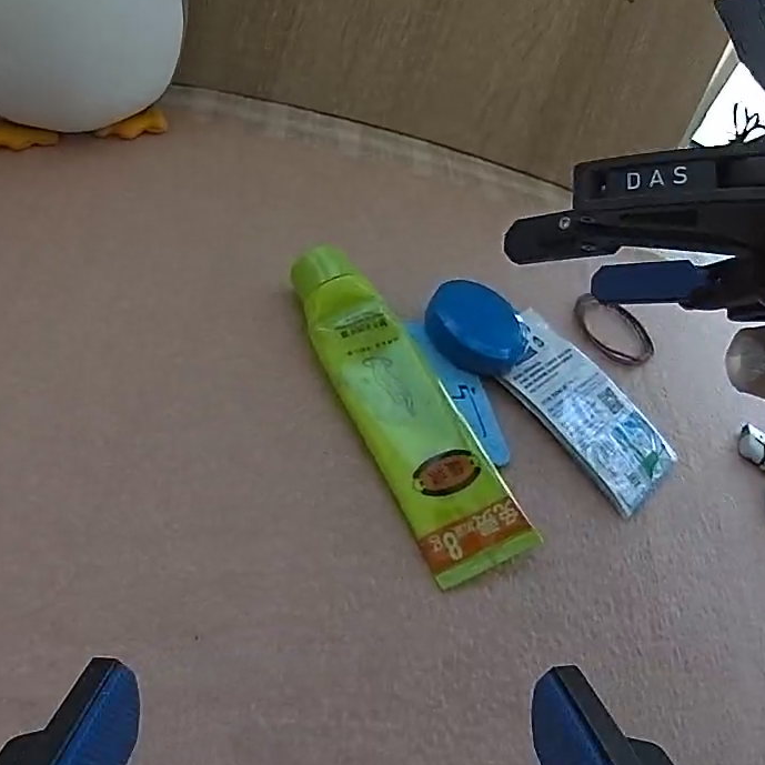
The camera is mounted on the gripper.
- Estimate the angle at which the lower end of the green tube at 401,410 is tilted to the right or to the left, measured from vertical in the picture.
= right by 30°
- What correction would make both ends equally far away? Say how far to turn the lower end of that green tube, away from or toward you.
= turn it away from me by 21°
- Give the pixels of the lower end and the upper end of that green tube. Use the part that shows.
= 490,571 and 308,251
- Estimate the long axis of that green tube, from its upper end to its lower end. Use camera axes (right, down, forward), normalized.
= x=0.46, y=0.81, z=-0.37
